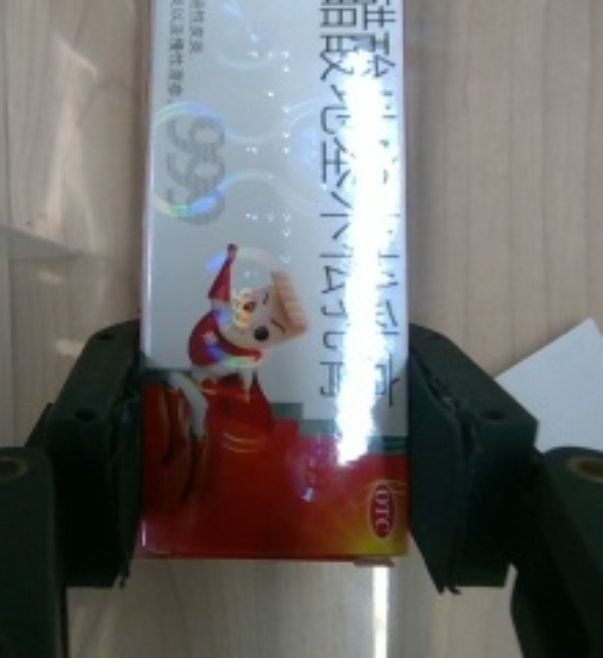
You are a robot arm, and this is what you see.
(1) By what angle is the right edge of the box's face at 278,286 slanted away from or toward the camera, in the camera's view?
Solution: 3° away from the camera.
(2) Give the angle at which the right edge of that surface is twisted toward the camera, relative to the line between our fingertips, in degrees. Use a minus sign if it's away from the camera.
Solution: 4
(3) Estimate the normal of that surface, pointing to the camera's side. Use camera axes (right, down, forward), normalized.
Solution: [0.09, -0.06, -0.99]
